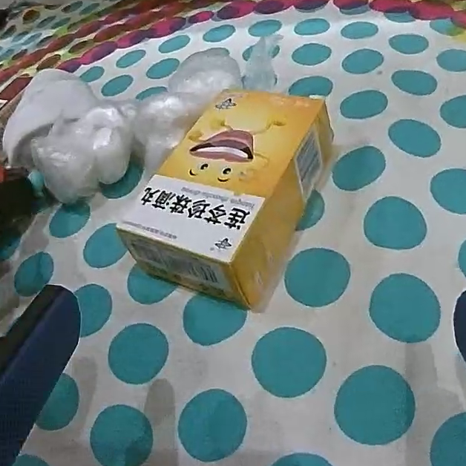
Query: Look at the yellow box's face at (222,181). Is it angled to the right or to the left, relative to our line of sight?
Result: to the left
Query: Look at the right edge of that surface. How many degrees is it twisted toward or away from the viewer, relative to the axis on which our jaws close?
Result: 12 degrees toward the viewer
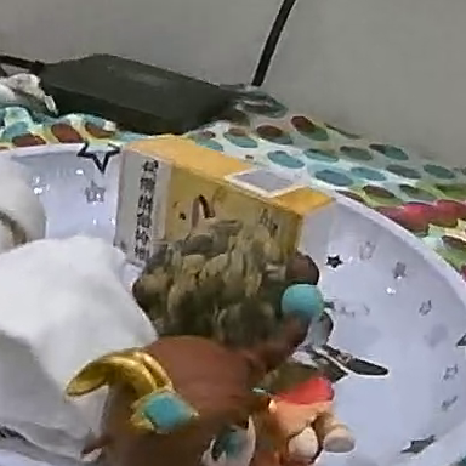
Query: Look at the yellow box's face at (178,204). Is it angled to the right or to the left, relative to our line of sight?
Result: to the left
